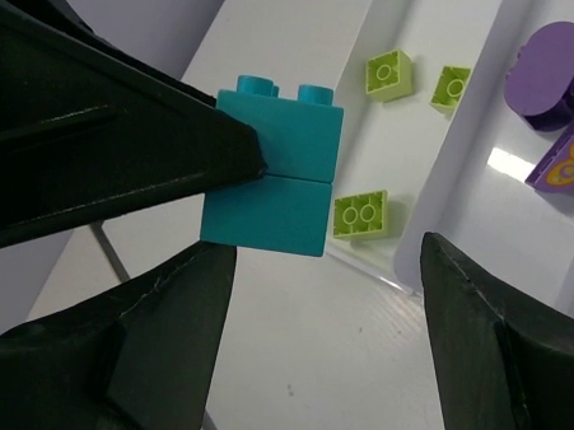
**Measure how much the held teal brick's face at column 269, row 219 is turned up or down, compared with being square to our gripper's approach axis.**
up by 44°

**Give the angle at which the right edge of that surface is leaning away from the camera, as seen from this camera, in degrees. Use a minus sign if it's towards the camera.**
-5

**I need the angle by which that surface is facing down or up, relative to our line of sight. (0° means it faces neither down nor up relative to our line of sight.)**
down by 10°

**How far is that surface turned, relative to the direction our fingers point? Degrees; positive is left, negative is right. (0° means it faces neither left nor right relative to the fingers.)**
-5

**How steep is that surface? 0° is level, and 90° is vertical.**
47°

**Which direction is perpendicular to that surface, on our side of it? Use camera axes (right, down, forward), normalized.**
(-0.05, 0.17, -0.98)

